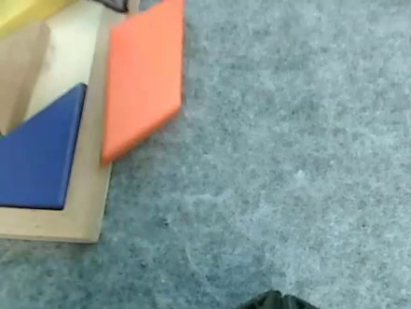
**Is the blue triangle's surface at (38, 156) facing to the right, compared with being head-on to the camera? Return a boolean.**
false

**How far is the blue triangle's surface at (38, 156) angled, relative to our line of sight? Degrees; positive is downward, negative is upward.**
-25

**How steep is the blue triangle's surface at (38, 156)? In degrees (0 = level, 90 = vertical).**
1°

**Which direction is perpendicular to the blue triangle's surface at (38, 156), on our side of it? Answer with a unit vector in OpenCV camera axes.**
x=-0.18, y=-0.40, z=-0.90

